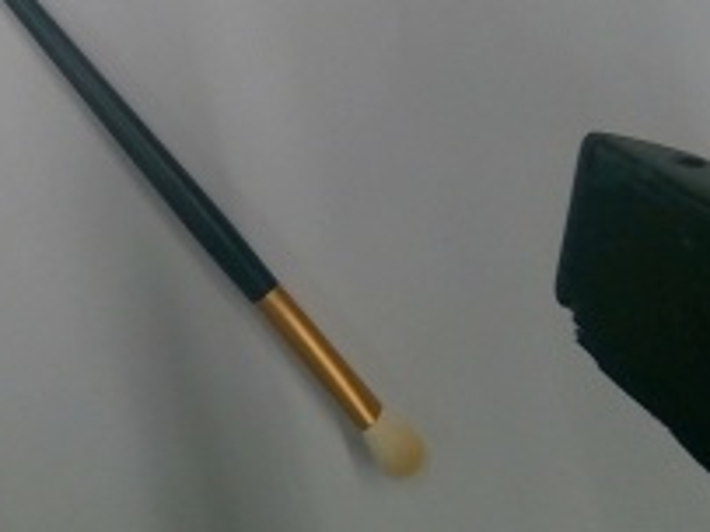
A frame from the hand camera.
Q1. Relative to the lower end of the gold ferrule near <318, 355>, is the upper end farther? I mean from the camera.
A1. No.

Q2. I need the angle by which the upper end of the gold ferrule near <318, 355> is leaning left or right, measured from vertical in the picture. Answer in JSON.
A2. {"direction": "left", "degrees": 40}

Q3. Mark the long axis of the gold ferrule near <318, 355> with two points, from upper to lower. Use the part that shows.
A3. <267, 293> and <373, 422>

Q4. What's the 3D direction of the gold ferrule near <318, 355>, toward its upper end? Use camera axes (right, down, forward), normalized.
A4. x=-0.62, y=-0.76, z=-0.20

